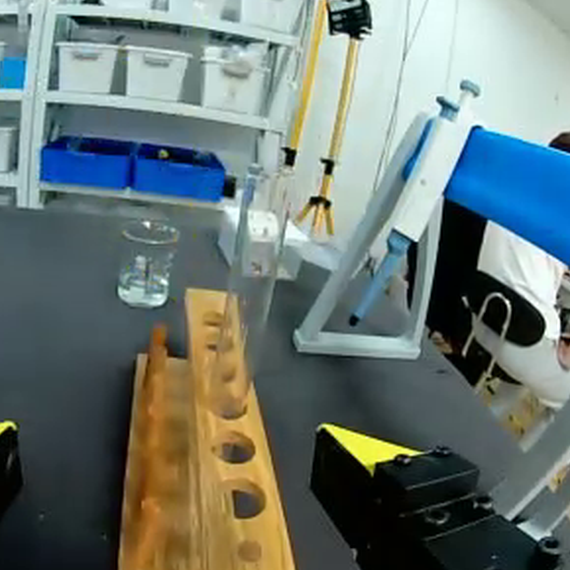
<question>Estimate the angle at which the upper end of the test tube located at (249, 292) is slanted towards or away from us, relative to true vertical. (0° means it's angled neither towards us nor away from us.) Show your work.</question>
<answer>Ends: upper (271, 165); lower (221, 418)
Axis, lower to upper (right, down, forward): (0.21, -0.89, -0.41)
Up: (0.24, -0.89, -0.38)
Result: 1 deg towards</answer>
